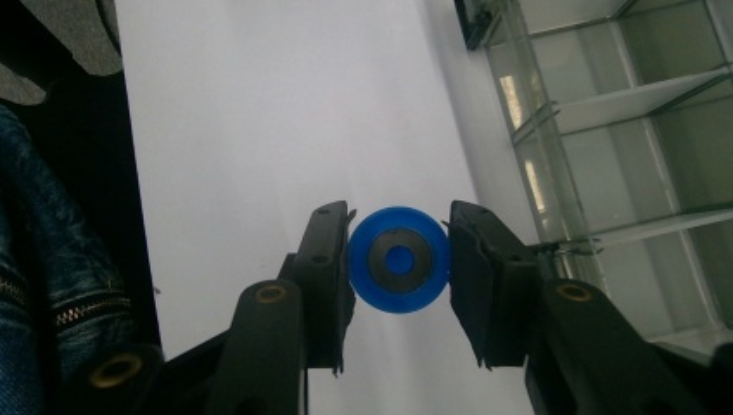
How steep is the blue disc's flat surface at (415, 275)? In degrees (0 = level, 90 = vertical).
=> 5°
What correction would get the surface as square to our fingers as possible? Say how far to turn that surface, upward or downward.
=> turn it 20° down
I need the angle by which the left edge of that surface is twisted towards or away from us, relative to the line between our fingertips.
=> 2° away
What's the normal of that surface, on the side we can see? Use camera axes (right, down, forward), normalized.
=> x=-0.02, y=-0.03, z=-1.00
